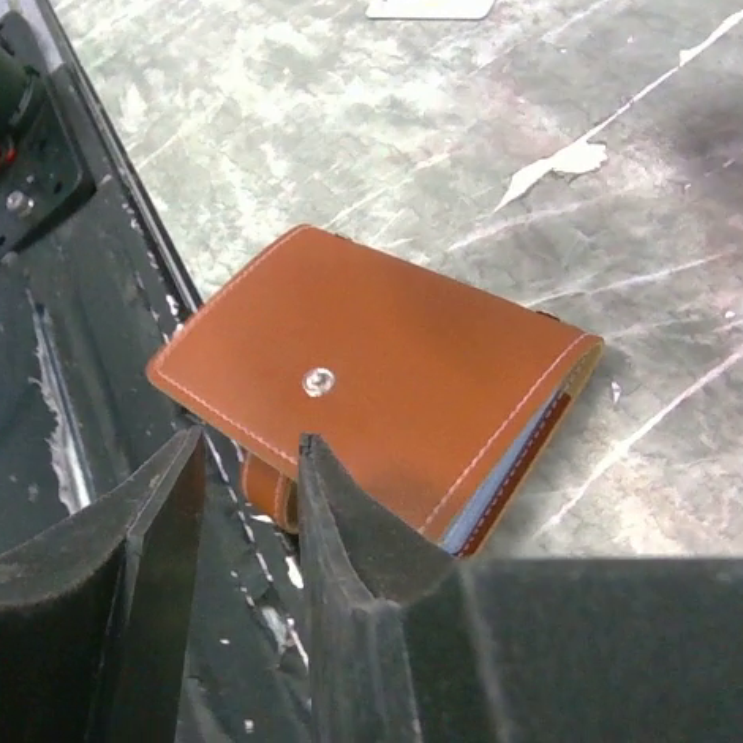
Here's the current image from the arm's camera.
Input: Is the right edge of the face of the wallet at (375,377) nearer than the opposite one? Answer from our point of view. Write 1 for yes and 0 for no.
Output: 1
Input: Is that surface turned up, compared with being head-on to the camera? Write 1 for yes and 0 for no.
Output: 1
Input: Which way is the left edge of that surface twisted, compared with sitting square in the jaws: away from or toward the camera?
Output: Away
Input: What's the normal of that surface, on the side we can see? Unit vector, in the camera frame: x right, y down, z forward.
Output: [-0.18, -0.57, -0.80]
